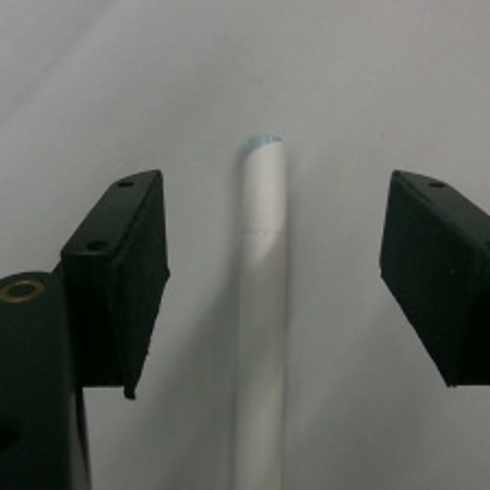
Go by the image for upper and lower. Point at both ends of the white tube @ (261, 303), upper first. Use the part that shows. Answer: (264, 135) and (257, 489)
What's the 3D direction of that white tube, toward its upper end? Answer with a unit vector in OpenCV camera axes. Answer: [0.02, -1.00, 0.09]
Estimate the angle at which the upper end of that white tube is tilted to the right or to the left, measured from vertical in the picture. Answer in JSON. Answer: {"direction": "right", "degrees": 1}
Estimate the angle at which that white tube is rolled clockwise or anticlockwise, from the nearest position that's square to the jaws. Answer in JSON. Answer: {"direction": "clockwise", "degrees": 1}
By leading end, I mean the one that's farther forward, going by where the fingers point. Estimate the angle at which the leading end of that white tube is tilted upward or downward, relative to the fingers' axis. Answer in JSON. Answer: {"direction": "up", "degrees": 65}
